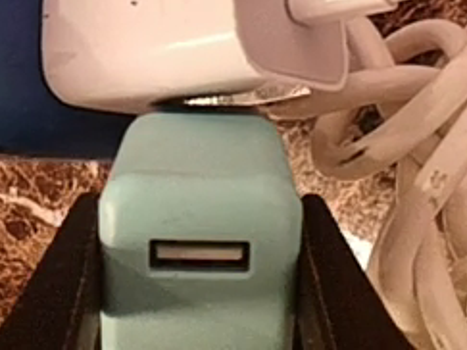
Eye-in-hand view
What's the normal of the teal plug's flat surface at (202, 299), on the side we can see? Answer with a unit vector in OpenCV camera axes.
x=0.05, y=0.39, z=-0.92

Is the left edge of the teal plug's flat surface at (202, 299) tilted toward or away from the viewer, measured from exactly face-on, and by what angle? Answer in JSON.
{"direction": "none", "degrees": 0}

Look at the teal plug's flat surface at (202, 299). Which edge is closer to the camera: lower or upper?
the upper edge

